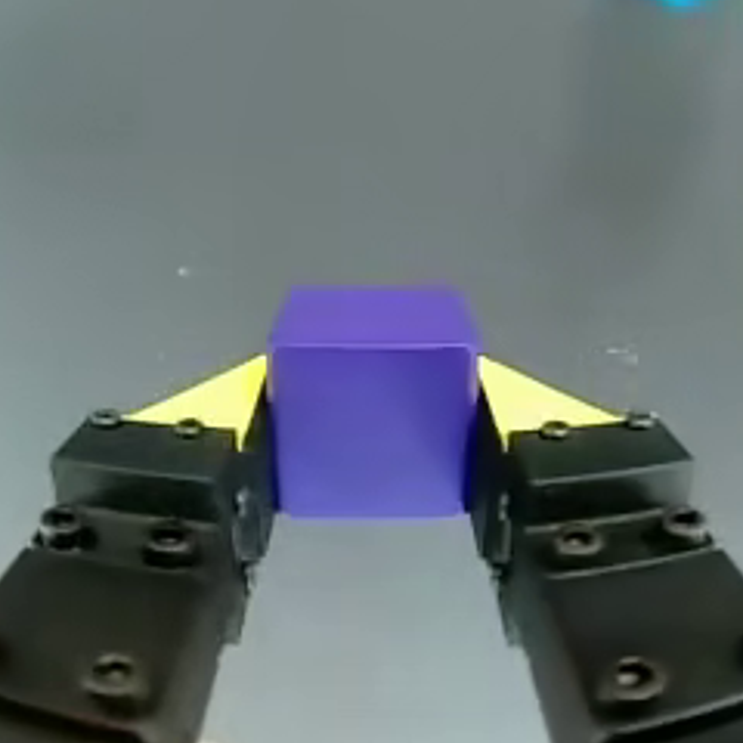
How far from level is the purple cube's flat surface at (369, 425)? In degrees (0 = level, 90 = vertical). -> 8°
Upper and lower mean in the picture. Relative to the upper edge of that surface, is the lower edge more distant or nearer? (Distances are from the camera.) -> more distant
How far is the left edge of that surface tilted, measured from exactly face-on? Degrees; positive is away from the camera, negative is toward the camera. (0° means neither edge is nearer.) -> 2
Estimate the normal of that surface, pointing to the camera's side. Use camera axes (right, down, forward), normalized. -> (-0.03, 0.44, -0.90)
